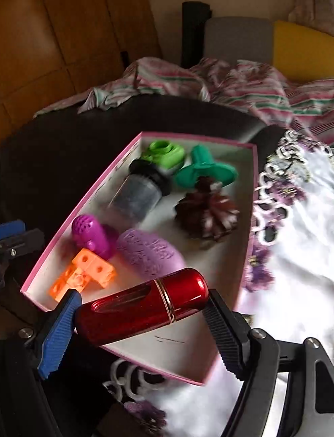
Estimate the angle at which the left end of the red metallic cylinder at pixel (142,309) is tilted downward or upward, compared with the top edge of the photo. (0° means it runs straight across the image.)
20° down
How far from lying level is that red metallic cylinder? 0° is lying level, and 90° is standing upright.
4°
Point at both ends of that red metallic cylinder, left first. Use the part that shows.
(76,331) and (206,282)
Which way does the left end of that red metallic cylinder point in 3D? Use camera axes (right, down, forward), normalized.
(-0.91, 0.32, -0.25)
